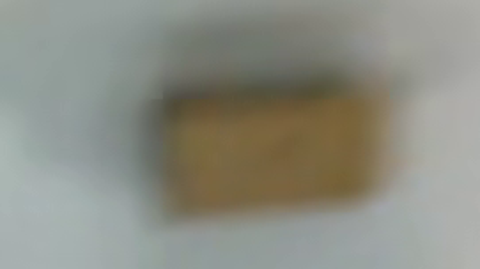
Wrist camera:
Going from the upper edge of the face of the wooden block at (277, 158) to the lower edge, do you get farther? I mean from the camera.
Yep.
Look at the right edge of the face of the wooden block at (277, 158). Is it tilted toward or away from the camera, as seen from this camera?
Away.
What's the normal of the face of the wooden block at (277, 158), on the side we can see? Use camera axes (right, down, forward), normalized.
x=0.22, y=0.27, z=-0.94
